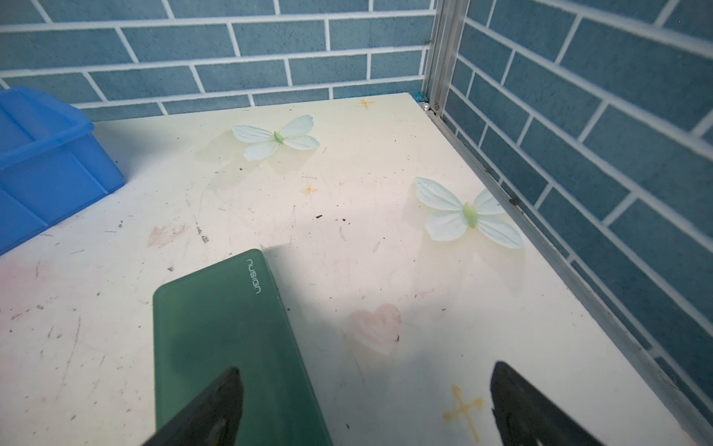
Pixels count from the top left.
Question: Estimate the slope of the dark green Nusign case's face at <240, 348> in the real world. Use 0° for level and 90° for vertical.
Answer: 2 deg

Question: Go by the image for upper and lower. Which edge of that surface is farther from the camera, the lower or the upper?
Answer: Upper

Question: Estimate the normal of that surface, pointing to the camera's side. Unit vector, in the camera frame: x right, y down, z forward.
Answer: (0.01, -0.65, -0.76)

